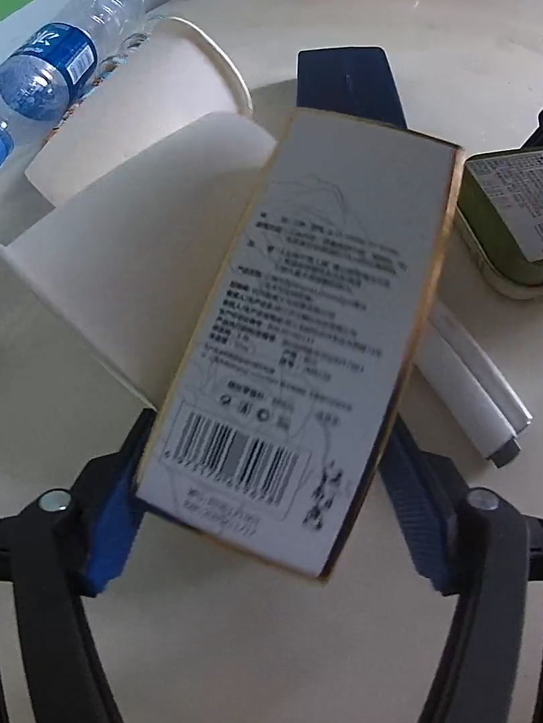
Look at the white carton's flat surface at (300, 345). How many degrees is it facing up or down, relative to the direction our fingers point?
up by 26 degrees
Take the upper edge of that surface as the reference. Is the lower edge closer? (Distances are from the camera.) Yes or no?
yes
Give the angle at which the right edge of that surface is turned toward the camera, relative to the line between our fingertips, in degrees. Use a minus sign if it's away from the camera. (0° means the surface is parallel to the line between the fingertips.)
11
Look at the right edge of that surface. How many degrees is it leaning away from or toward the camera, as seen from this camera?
toward the camera by 6 degrees
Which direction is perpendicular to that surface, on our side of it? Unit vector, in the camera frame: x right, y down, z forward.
(-0.17, -0.11, -0.98)
